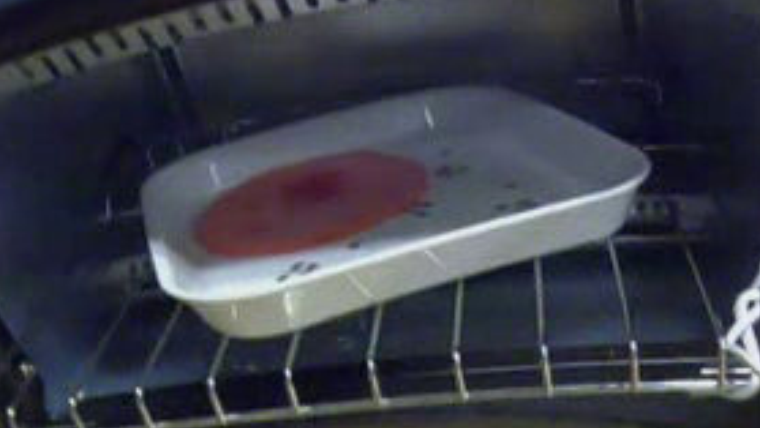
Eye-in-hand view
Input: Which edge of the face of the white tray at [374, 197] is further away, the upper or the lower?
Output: The upper edge.
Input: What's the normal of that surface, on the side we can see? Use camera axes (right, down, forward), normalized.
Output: x=-0.19, y=-0.87, z=-0.45
